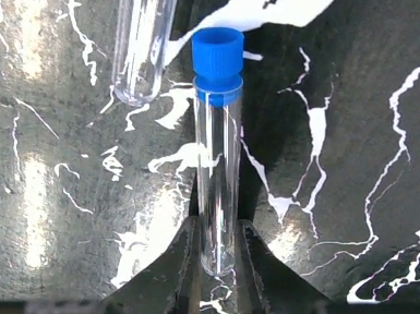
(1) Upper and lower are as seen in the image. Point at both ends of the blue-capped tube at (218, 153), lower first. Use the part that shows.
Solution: (216, 275) and (220, 28)
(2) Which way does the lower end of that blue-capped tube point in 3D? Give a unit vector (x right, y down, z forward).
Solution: x=0.00, y=0.75, z=0.66
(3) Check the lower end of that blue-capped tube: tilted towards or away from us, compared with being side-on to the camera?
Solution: away
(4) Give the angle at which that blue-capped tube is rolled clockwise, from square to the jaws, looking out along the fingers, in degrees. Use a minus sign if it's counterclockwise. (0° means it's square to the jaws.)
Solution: 2
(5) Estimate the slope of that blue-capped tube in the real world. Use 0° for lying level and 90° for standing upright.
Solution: 5°
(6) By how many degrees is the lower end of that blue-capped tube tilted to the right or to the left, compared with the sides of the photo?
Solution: left by 1°
